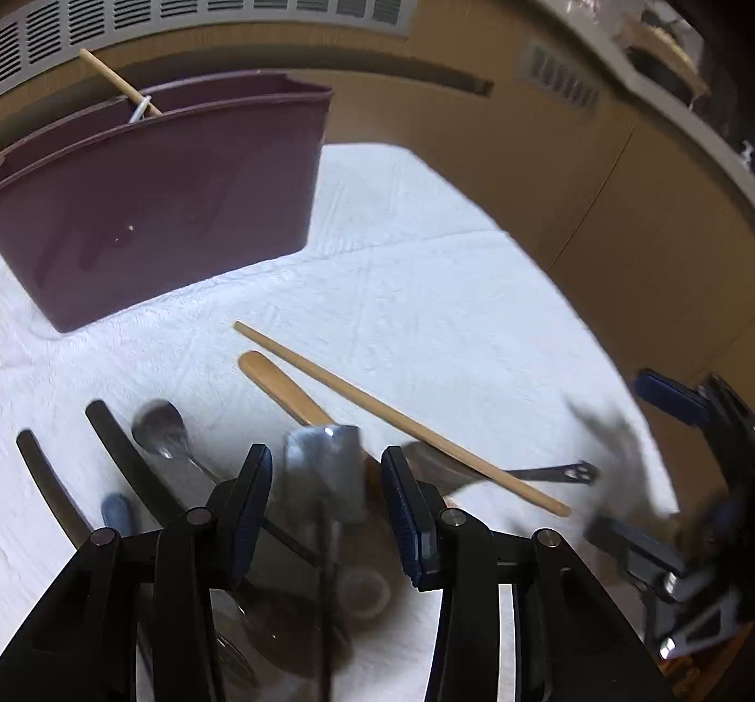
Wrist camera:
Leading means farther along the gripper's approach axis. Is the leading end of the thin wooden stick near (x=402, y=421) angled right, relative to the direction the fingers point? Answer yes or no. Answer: No.
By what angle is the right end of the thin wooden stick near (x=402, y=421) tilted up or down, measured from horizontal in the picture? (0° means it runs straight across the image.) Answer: 30 degrees down.
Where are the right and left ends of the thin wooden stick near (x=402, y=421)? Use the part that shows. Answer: (x=569, y=515) and (x=233, y=324)
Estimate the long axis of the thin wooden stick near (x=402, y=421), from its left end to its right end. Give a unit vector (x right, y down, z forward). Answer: x=0.87, y=0.48, z=-0.08
